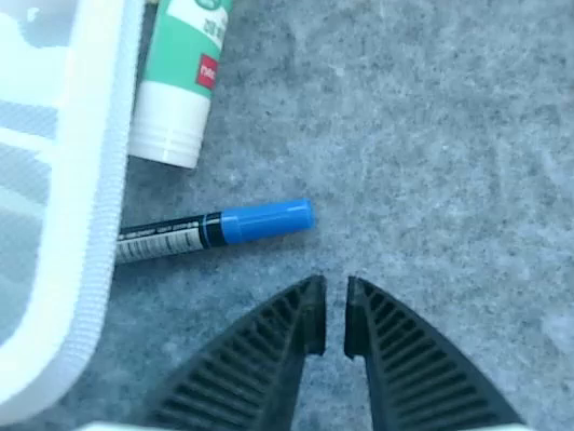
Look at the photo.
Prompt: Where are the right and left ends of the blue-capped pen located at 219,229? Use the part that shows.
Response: 313,212 and 113,248

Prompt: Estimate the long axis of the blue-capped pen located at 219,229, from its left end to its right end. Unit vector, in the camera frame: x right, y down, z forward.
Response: x=0.96, y=-0.17, z=-0.20

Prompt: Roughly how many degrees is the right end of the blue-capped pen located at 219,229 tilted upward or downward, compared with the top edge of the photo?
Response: Upward by 10°.

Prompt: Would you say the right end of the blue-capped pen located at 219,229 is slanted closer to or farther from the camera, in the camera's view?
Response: Closer to the camera.

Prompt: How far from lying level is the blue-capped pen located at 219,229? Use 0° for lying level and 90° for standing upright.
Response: 2°.

